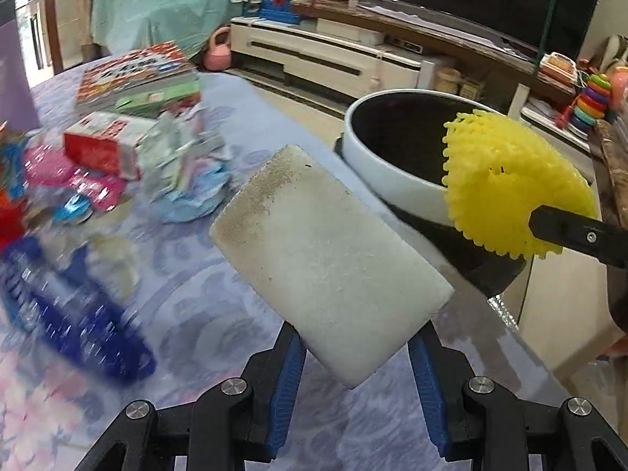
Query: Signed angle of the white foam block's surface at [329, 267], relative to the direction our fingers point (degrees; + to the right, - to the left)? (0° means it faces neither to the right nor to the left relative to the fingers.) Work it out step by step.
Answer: Normal (right, down, forward): x=-0.23, y=-0.16, z=-0.96
Fingers: x=0.11, y=-0.26, z=0.96
Result: -8
